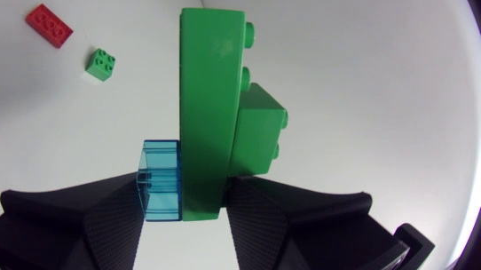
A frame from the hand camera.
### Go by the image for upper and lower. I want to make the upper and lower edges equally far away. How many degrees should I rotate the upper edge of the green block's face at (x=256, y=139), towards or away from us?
Turn it 33 degrees away from us

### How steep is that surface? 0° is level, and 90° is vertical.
69 degrees

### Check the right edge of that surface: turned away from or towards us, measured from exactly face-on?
Away

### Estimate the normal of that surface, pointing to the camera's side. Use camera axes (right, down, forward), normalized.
(0.23, 0.51, -0.83)

